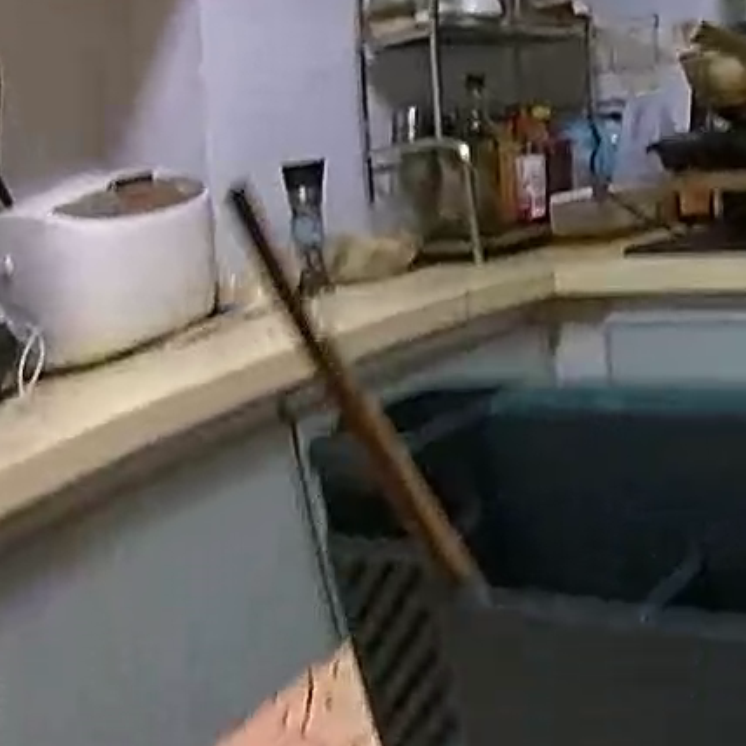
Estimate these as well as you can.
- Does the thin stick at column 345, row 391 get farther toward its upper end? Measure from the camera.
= No.
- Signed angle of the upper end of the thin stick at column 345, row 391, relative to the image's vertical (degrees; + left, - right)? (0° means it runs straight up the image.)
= 32
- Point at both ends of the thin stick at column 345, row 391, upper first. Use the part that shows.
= column 229, row 190 and column 473, row 586
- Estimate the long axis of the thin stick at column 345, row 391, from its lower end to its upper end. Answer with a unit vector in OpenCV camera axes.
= (-0.51, -0.80, -0.32)
